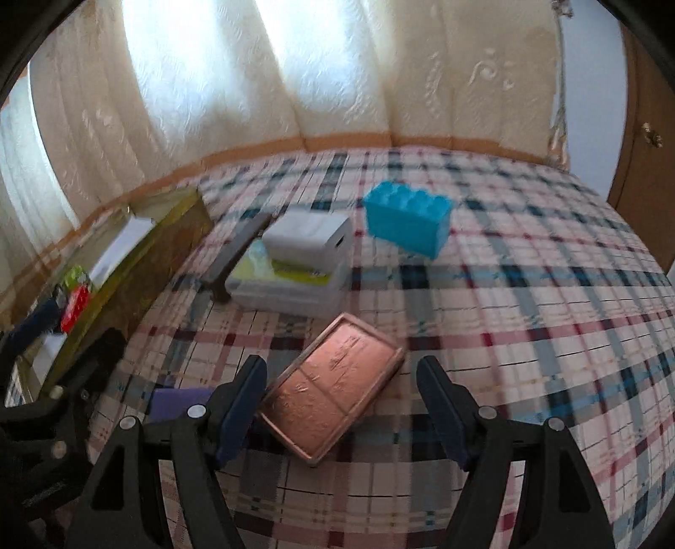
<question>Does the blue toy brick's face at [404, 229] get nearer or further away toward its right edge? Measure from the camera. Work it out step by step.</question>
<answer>Normal (right, down, forward): (-0.60, 0.64, -0.48)
Result: Nearer.</answer>
